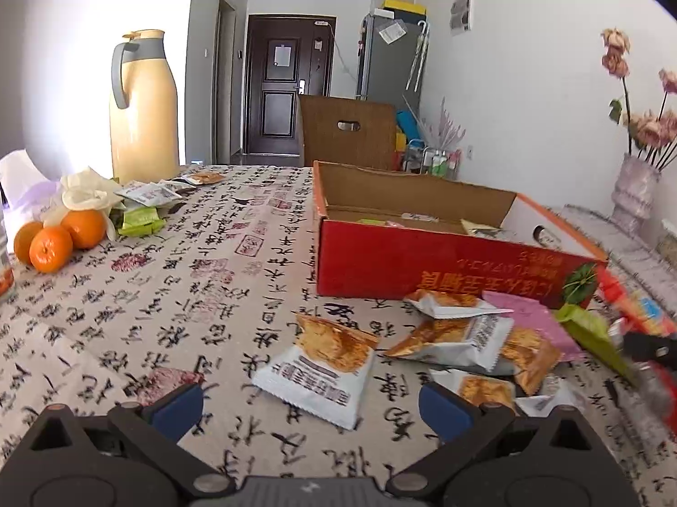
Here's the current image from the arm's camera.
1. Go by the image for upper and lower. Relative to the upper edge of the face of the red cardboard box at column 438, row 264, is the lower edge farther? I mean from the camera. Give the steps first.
Normal (right, down, forward): x=0.07, y=0.49, z=-0.87
Result: yep
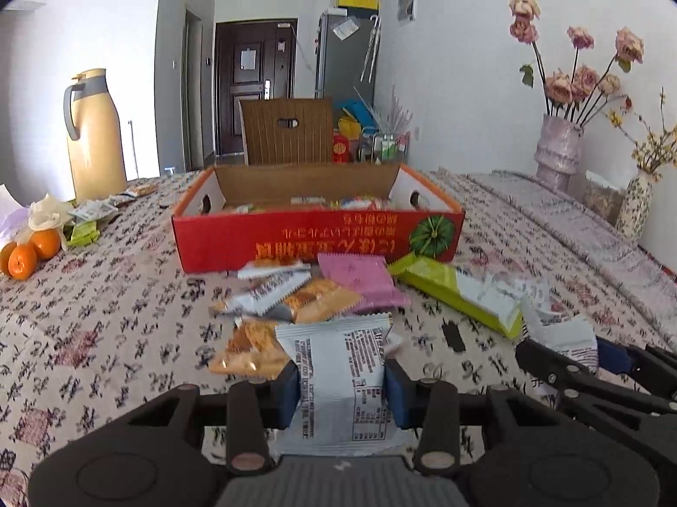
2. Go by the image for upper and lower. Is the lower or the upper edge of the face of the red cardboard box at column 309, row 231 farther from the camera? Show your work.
Normal (right, down, forward): x=0.16, y=0.51, z=-0.84
Result: lower
